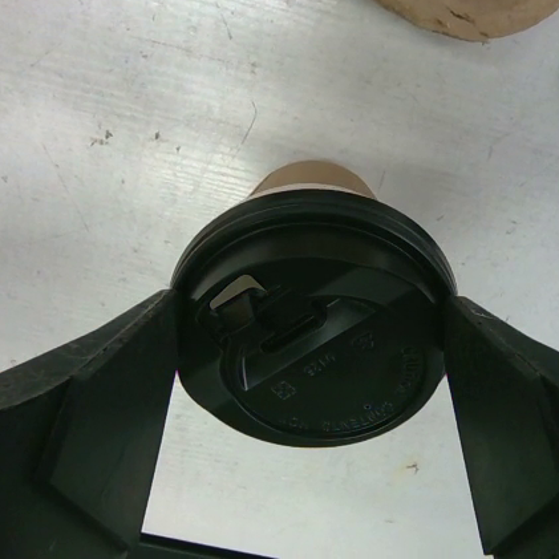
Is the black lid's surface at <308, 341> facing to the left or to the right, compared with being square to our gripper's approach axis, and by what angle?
to the right by 3 degrees

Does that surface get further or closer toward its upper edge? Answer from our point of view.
closer

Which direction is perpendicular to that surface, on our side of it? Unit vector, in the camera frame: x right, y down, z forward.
x=-0.03, y=0.52, z=-0.85

